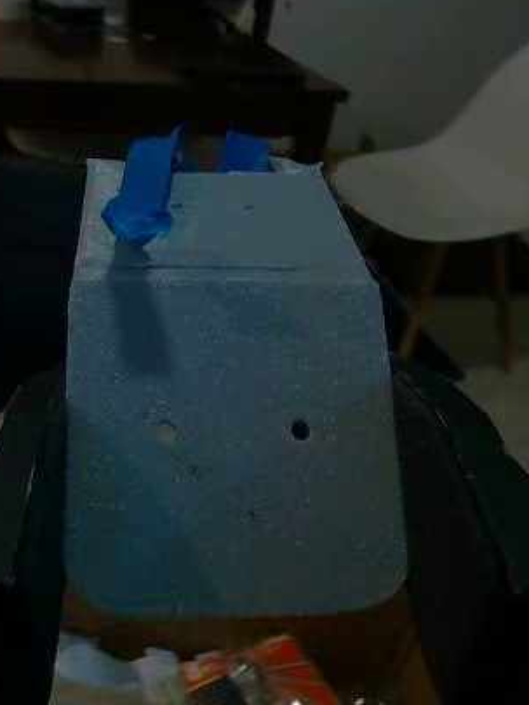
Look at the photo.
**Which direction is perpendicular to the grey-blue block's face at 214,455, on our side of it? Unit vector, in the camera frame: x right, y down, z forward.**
[0.19, 0.00, -0.98]

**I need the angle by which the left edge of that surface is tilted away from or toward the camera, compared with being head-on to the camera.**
7 degrees toward the camera

